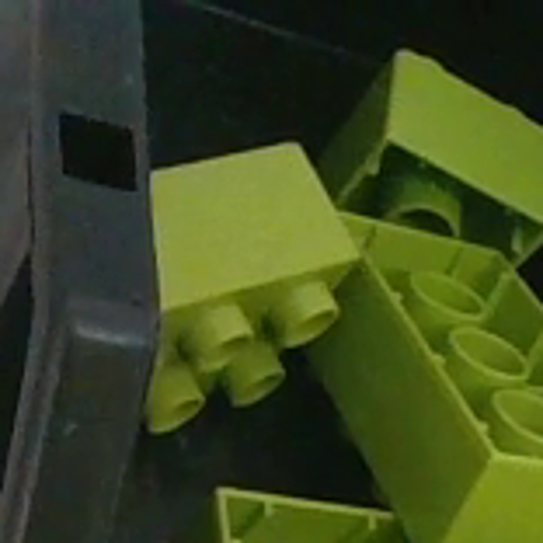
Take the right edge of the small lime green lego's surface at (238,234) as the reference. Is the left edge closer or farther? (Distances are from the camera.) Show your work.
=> Normal (right, down, forward): [0.43, -0.60, -0.67]
Result: closer
